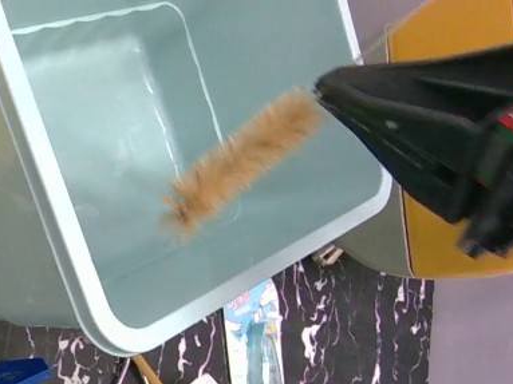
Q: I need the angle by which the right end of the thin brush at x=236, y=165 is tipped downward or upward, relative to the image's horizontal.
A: up by 40°
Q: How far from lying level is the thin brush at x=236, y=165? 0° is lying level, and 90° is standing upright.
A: 26°
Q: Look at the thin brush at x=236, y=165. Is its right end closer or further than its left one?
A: further
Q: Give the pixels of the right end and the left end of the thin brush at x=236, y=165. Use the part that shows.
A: x=316, y=98 and x=165, y=224
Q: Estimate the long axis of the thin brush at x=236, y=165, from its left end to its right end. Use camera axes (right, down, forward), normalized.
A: (0.68, -0.61, 0.42)
